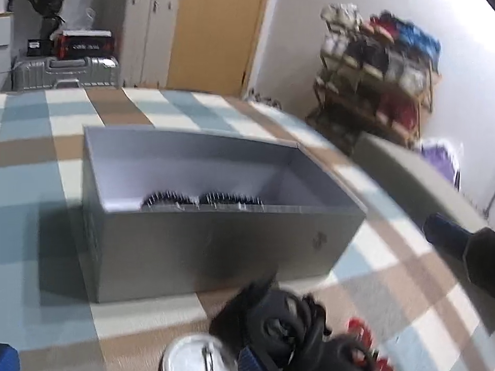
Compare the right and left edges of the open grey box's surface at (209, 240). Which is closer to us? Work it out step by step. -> Normal (right, down, forward): [0.46, 0.55, -0.70]
Result: left
